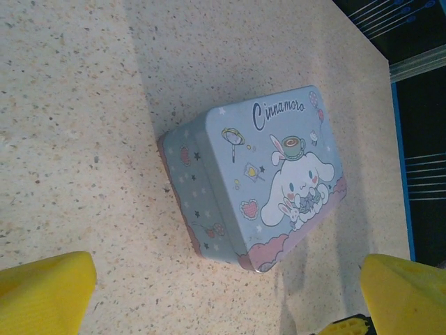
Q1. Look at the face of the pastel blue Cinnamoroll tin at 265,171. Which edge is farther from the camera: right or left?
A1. The right edge

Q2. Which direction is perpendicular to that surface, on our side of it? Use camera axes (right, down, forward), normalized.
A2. (0.64, -0.13, -0.75)

